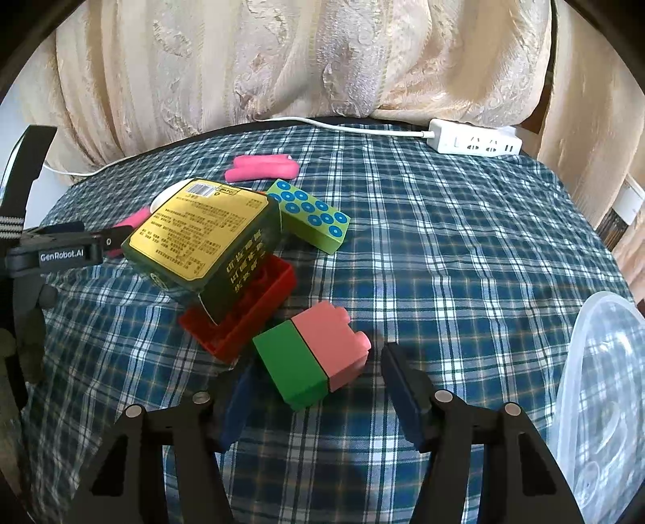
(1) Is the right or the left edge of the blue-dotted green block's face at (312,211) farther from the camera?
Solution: The right edge.
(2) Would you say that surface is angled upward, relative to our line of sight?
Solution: Yes.
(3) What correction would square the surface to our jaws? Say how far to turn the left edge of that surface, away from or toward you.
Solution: Turn it 24 deg away from me.
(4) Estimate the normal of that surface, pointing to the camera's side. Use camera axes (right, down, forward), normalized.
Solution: x=0.41, y=-0.52, z=-0.75
